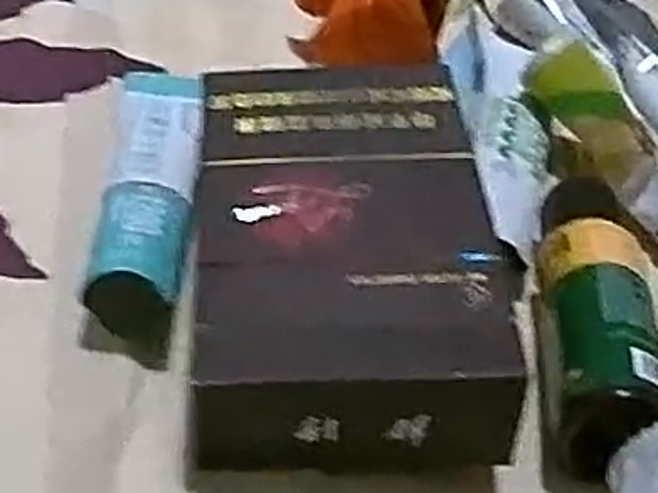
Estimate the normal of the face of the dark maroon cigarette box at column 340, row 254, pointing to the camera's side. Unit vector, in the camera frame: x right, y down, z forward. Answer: (0.01, -0.72, -0.69)
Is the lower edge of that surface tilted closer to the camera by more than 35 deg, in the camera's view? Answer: yes
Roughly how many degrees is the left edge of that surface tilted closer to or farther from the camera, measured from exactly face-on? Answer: closer by 2 deg
